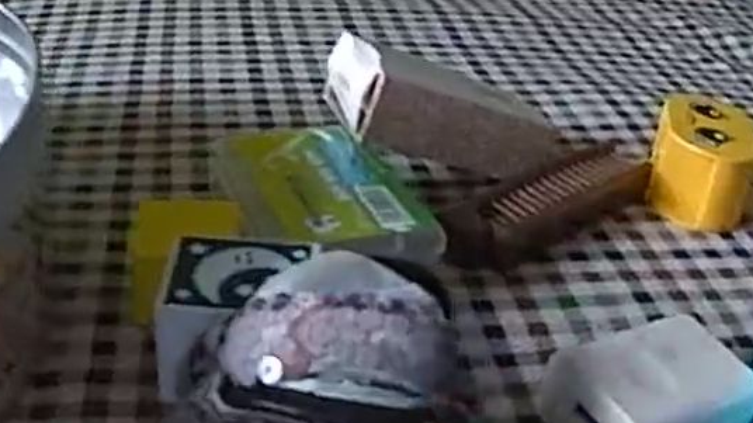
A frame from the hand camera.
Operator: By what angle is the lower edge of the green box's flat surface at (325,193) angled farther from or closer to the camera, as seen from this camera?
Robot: Closer by 61 deg.
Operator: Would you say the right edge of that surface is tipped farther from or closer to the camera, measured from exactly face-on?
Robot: Farther.
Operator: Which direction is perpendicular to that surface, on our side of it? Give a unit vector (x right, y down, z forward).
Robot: x=0.10, y=-0.86, z=-0.50
